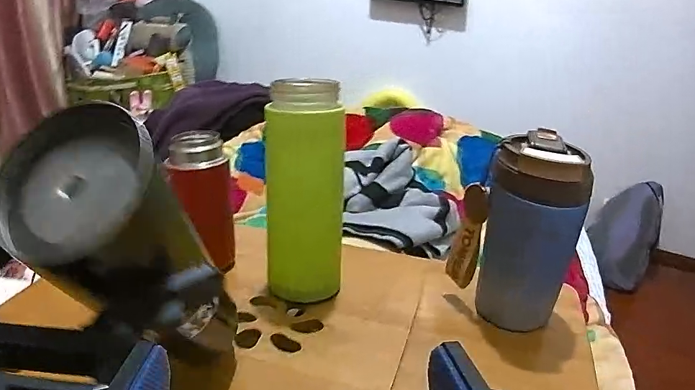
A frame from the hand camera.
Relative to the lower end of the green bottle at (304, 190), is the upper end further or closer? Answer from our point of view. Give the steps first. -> Ends: upper (304, 79); lower (303, 302)
Axis, lower to upper (right, down, forward): x=0.04, y=-0.94, z=-0.34
Result: closer
